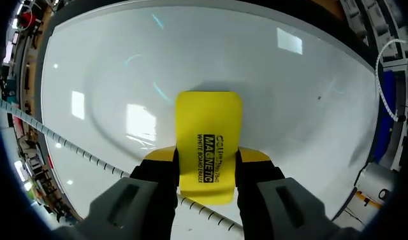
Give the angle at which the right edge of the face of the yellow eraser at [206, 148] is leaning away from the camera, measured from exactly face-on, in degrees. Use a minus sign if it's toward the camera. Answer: 2
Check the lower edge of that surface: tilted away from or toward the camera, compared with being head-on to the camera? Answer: away from the camera
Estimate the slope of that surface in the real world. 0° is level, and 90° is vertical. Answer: 3°
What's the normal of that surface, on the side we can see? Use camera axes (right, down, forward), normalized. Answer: (0.01, 0.16, -0.99)
